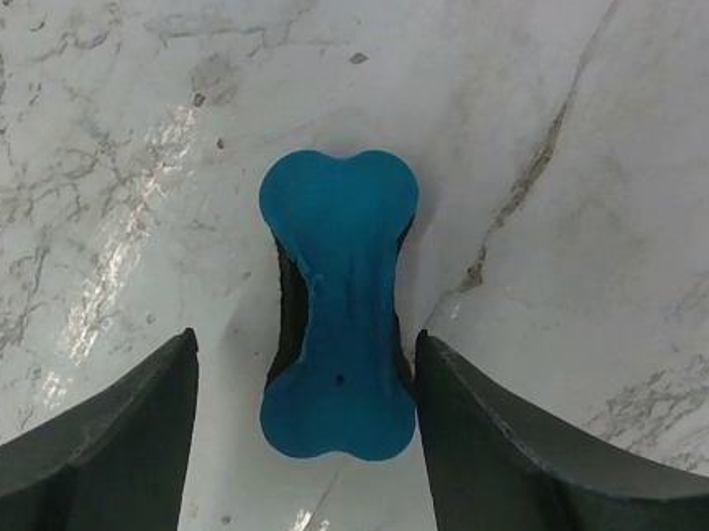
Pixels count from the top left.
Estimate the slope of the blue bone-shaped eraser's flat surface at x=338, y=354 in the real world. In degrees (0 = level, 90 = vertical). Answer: 4°
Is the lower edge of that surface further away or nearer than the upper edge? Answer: further away
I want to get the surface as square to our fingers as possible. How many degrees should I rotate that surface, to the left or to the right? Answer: turn it 1° to the right
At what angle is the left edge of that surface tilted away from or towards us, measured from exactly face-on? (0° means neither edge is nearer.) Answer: 2° towards us
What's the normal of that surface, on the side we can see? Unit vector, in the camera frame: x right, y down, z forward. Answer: x=0.06, y=0.15, z=-0.99
